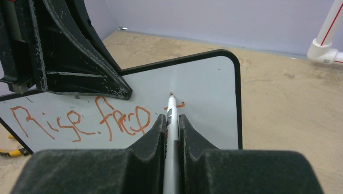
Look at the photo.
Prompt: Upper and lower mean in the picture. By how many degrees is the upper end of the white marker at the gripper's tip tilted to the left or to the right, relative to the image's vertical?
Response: 0°

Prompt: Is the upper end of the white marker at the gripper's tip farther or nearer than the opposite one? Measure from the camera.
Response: Farther

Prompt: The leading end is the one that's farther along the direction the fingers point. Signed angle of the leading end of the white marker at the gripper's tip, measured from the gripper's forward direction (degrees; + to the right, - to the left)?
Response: -1

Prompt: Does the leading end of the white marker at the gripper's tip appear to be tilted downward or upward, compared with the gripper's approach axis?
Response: Down

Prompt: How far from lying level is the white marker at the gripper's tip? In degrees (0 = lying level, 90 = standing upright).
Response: 27°

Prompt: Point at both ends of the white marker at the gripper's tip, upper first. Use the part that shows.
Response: (172, 92) and (172, 193)

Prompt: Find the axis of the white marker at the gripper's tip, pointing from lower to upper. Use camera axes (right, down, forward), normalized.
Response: [0.00, -0.34, 0.94]

